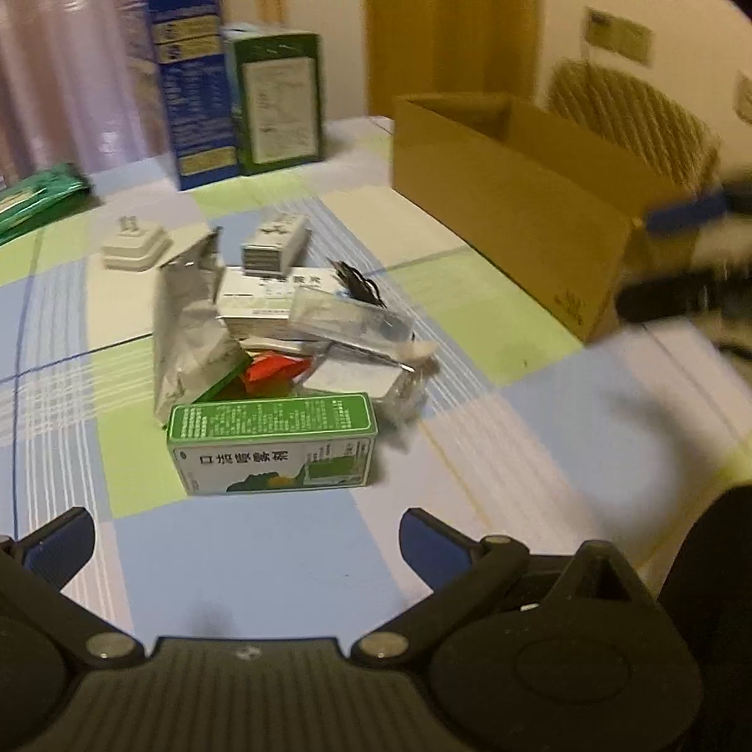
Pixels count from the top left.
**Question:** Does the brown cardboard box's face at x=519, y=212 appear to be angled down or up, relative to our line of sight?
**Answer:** Down

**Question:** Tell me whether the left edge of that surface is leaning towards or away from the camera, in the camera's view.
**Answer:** Away

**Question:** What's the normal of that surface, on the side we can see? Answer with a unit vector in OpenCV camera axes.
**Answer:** (-0.86, 0.35, -0.38)

